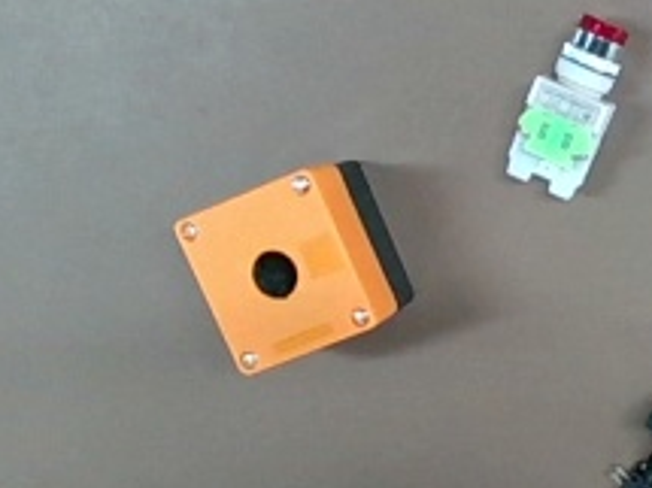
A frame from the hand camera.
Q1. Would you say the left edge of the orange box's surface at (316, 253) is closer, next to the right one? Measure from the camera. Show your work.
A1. Normal (right, down, forward): x=-0.34, y=0.15, z=-0.93
Result: no

